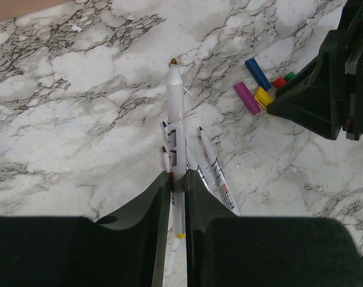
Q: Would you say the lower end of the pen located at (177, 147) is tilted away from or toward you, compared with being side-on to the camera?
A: away from me
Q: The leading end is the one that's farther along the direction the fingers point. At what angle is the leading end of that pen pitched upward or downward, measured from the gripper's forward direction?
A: upward by 70°
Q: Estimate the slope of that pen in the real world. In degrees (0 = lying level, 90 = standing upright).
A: 31°
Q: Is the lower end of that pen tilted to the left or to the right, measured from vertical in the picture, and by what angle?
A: to the right by 1°
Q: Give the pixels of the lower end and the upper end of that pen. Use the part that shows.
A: (179, 237) and (175, 58)
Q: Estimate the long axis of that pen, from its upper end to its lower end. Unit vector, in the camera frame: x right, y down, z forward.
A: [0.01, 0.87, 0.49]
